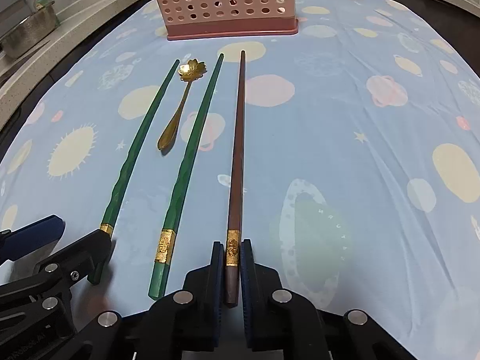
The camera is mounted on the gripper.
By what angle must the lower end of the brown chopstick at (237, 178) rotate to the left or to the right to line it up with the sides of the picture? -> Turn it 3° right.
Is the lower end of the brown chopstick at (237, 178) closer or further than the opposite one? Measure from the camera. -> Closer.
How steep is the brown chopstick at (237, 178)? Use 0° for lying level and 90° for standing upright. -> 0°.
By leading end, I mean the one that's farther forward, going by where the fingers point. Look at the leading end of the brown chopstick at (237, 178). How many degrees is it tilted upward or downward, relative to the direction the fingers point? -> 44° up.
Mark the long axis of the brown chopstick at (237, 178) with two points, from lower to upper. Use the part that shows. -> (230, 306) and (243, 50)
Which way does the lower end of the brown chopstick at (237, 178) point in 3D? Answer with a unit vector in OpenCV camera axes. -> x=-0.04, y=0.83, z=-0.56
